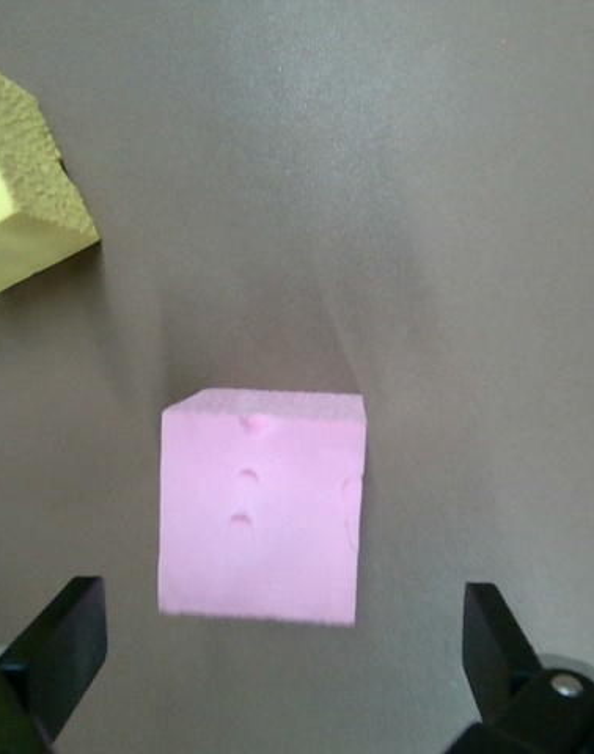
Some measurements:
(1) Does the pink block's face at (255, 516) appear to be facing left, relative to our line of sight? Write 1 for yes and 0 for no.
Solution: 1
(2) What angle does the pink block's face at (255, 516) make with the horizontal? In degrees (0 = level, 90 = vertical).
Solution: 2°
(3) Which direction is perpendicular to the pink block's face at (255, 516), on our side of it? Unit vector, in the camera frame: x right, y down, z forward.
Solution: x=-0.09, y=0.07, z=-0.99
